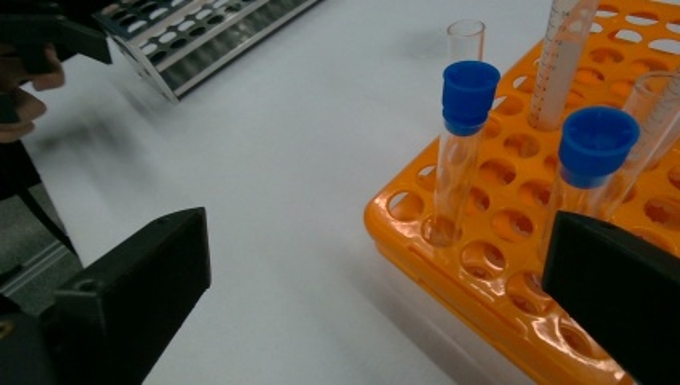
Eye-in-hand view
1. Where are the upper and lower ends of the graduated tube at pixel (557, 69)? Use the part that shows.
(576, 0) and (542, 129)
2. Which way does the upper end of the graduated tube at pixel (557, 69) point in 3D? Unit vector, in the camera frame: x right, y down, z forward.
[-0.26, -0.58, -0.78]
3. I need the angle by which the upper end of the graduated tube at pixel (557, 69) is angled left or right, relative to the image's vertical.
right by 15°
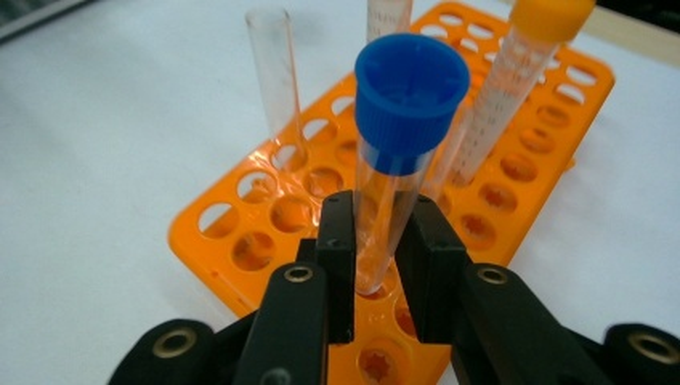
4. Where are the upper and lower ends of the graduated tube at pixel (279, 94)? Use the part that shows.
(267, 7) and (291, 171)
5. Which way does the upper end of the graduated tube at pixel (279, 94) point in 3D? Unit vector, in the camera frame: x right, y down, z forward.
[0.02, -0.60, -0.80]
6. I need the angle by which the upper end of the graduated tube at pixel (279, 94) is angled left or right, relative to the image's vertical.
left by 8°
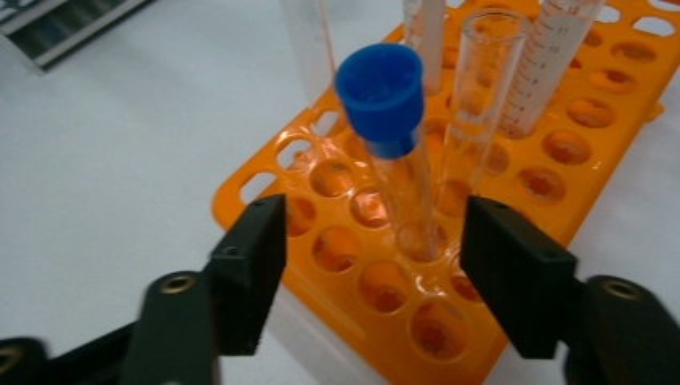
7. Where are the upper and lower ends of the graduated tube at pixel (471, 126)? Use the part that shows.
(501, 9) and (446, 226)
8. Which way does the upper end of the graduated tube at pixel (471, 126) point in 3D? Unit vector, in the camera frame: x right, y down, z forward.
[-0.12, -0.56, -0.82]
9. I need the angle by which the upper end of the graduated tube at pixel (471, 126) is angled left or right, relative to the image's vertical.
right by 14°
